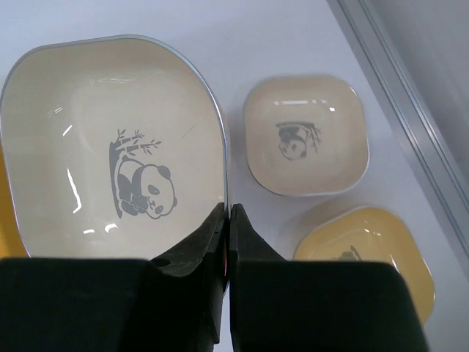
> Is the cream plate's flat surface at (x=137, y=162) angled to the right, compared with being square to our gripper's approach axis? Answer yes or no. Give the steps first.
Normal (right, down, forward): [-0.26, 0.15, -0.95]
Fingers: [0.02, -0.77, 0.64]
Result: No
